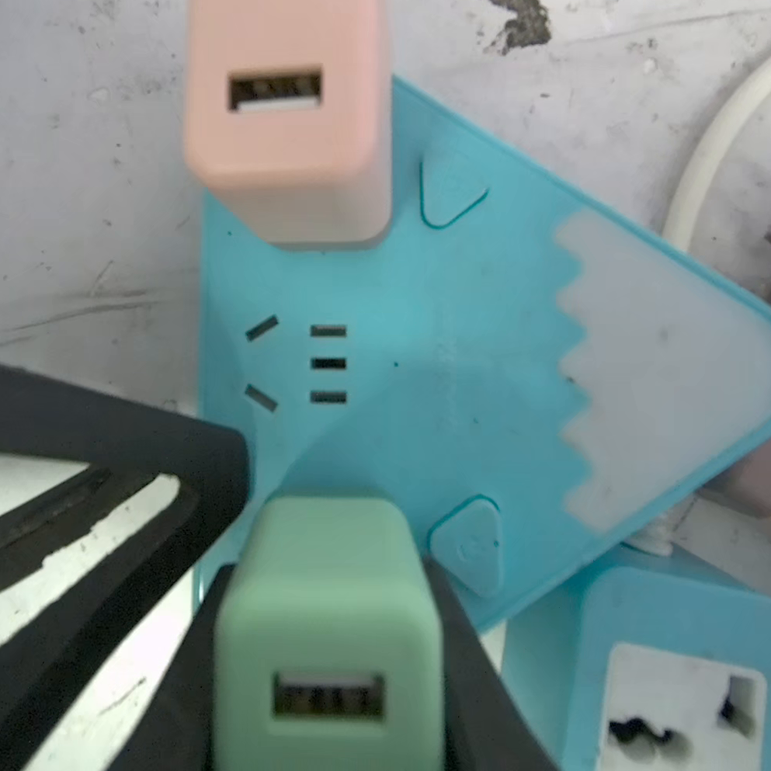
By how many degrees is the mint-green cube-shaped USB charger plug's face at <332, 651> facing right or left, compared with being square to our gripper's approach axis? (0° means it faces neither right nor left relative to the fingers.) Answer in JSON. {"direction": "left", "degrees": 4}
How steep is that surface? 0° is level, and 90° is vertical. 5 degrees
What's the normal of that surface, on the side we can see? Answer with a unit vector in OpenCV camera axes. x=0.07, y=0.03, z=-1.00
